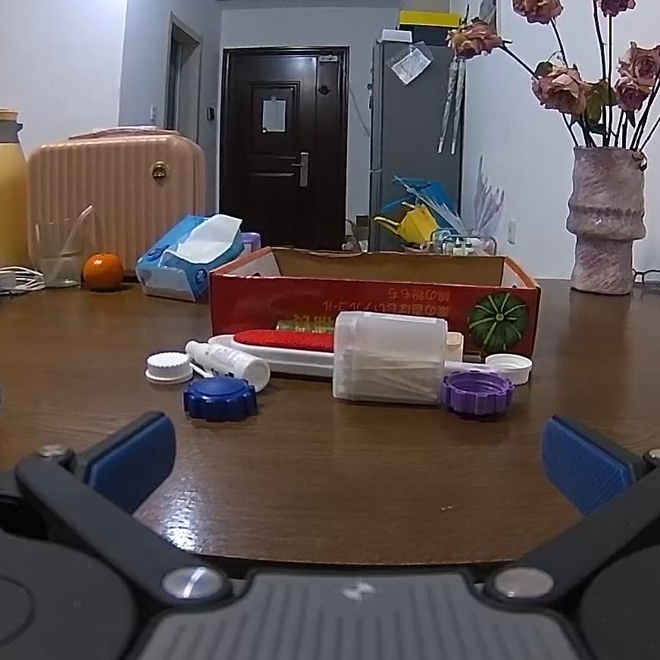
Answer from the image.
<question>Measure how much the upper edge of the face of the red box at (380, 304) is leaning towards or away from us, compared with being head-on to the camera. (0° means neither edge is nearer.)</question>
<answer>towards by 14°</answer>
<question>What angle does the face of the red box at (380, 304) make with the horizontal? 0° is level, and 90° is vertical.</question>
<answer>89°</answer>
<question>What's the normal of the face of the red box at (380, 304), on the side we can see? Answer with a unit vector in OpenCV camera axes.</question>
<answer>(-0.16, 0.29, -0.94)</answer>
